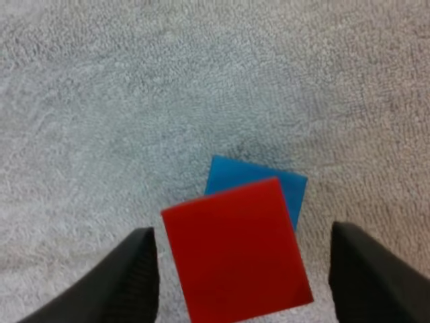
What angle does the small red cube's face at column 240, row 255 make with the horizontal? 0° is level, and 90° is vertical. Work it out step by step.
Normal (right, down, forward): x=-0.07, y=-0.05, z=-1.00
Up: x=-0.08, y=-0.02, z=-1.00
Result: 2°

